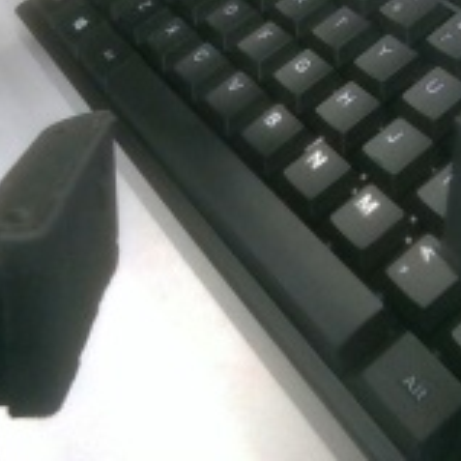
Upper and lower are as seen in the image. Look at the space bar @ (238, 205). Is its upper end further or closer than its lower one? Further
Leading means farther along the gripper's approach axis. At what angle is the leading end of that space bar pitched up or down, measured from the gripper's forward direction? Up by 21°
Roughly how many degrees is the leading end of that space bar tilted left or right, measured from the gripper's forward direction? Left by 35°
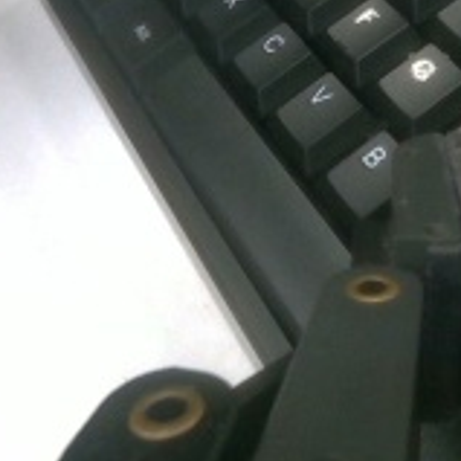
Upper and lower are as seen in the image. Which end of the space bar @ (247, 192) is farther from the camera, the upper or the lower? The upper end
